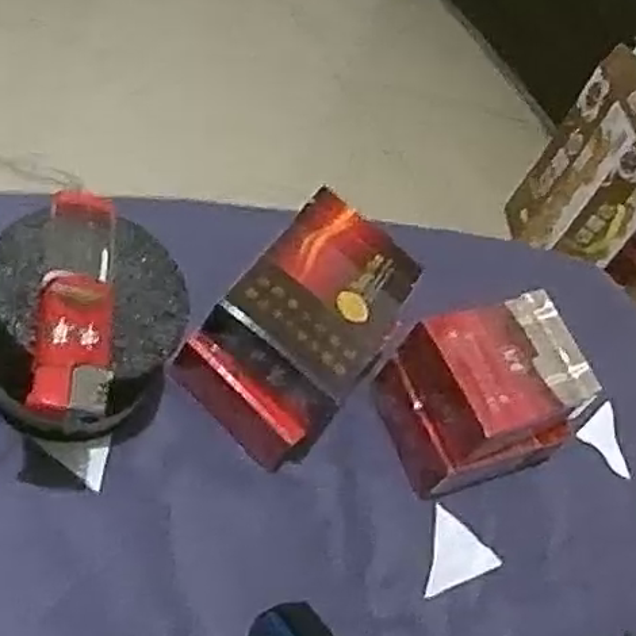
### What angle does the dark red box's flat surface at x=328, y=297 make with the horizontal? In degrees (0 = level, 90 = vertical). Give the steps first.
Normal (right, down, forward): (0.49, -0.46, -0.74)
Up: (0.49, -0.56, -0.66)
Result: 7°

